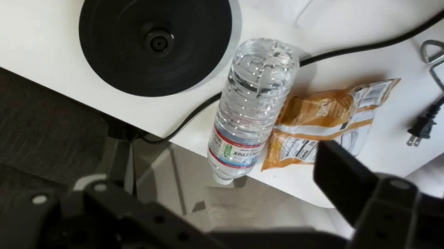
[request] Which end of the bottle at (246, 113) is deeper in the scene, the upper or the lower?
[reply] the lower end
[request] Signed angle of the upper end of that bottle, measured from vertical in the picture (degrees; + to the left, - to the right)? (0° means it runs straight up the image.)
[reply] -17
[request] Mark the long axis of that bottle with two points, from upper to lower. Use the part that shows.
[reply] (270, 39) and (224, 185)
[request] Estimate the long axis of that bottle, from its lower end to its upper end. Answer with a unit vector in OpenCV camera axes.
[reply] [0.20, -0.75, -0.63]
